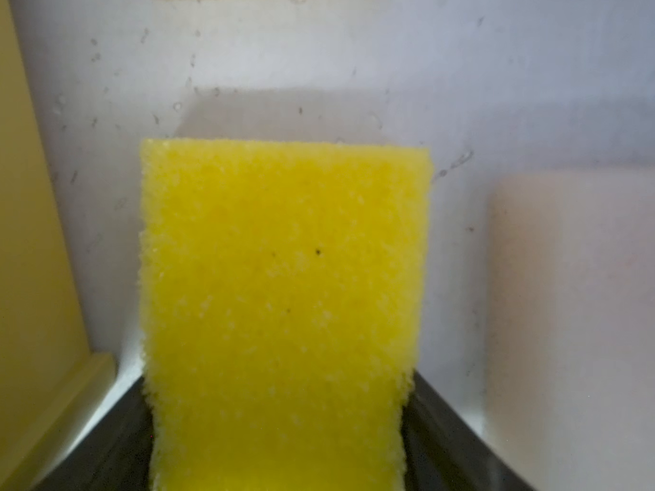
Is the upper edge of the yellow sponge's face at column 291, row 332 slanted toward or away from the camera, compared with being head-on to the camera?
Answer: toward
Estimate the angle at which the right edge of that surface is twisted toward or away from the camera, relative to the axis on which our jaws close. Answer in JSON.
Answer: {"direction": "away", "degrees": 1}
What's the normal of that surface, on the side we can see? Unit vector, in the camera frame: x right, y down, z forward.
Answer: [0.18, 0.19, -0.97]
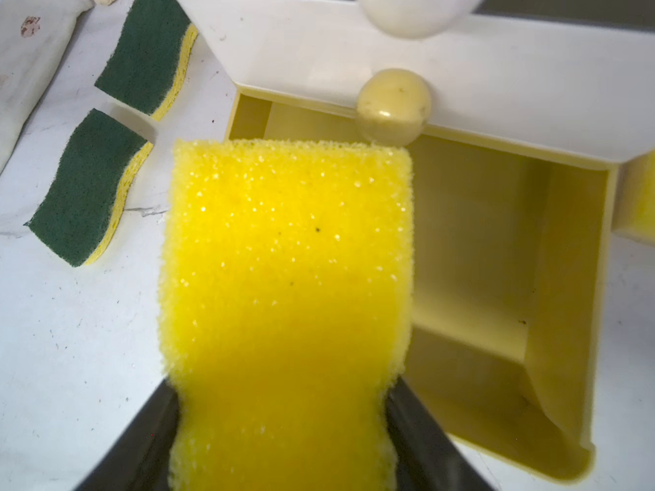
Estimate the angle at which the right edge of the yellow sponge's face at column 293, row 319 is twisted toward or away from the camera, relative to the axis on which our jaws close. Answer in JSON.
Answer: {"direction": "toward", "degrees": 4}
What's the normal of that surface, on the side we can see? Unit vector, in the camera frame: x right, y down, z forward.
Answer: [0.08, -0.14, -0.99]
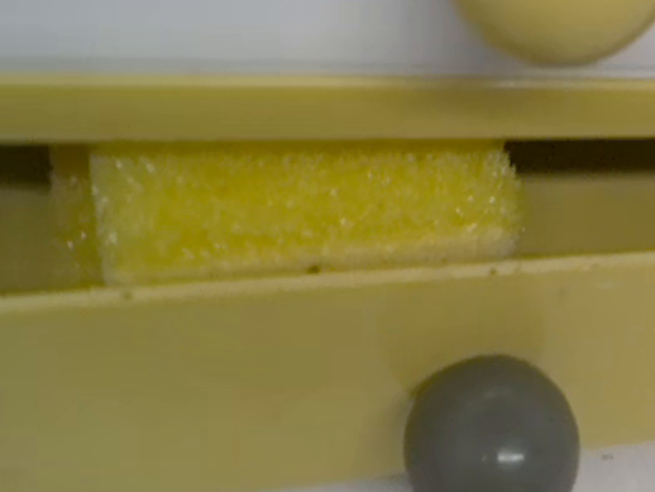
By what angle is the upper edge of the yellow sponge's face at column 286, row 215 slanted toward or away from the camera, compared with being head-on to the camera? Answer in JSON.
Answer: {"direction": "away", "degrees": 27}
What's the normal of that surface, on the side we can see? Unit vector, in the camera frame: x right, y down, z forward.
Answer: [0.06, -0.43, -0.90]
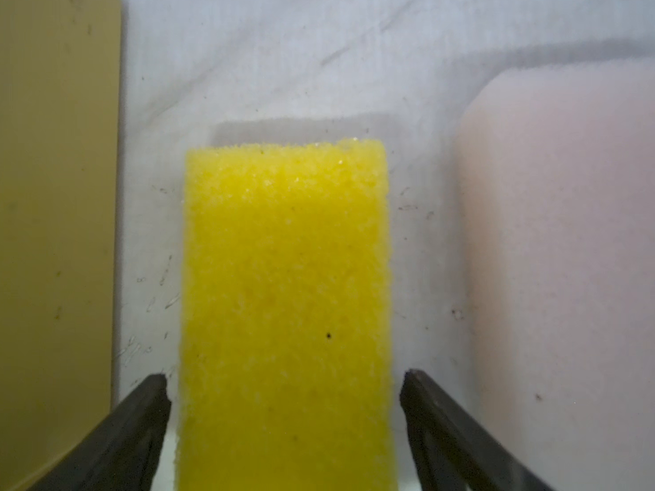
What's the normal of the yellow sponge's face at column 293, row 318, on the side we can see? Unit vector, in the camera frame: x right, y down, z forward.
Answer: [0.05, -0.03, -1.00]
